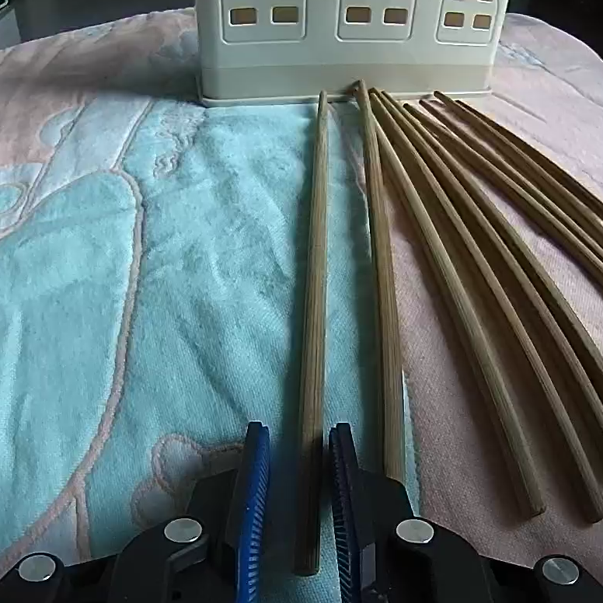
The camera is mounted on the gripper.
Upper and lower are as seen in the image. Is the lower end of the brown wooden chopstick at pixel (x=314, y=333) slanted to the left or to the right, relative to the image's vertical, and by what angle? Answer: to the left by 2 degrees
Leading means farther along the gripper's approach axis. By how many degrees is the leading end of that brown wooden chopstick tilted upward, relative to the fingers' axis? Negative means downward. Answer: 37
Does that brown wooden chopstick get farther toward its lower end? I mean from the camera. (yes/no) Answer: no
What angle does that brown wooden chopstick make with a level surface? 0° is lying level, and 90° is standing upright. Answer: 1 degree
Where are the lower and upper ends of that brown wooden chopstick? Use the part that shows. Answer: (x=305, y=575) and (x=321, y=91)
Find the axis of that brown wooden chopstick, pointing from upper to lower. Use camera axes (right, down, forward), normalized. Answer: [-0.04, 0.77, -0.64]
